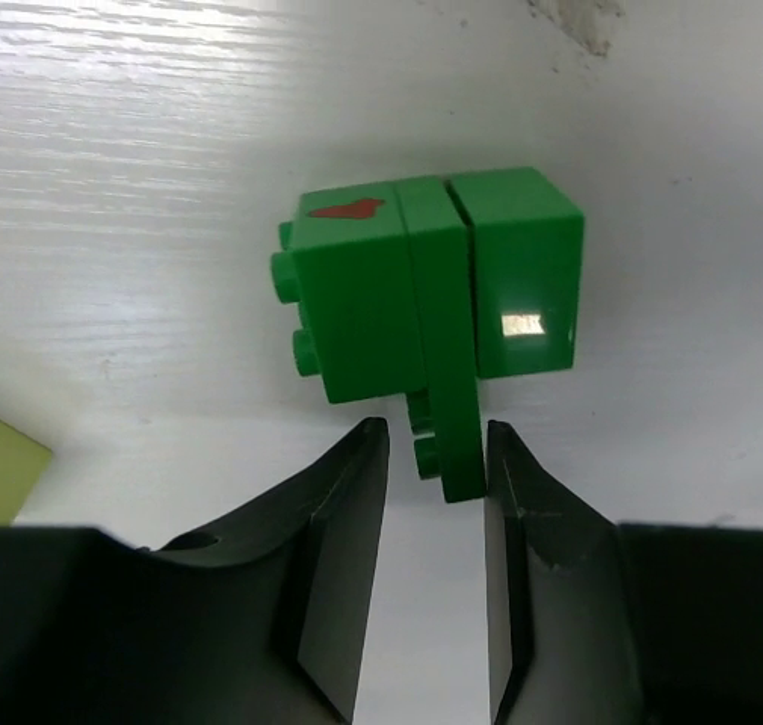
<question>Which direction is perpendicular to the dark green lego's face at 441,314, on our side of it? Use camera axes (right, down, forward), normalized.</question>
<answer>[0.05, 0.55, -0.83]</answer>
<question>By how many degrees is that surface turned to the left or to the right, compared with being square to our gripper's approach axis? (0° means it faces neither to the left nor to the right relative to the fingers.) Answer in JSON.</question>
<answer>{"direction": "right", "degrees": 9}</answer>
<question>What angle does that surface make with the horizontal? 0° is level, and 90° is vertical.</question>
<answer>2 deg</answer>
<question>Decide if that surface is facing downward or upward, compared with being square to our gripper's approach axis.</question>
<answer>up</answer>
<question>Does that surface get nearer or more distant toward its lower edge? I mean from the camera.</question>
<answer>more distant</answer>
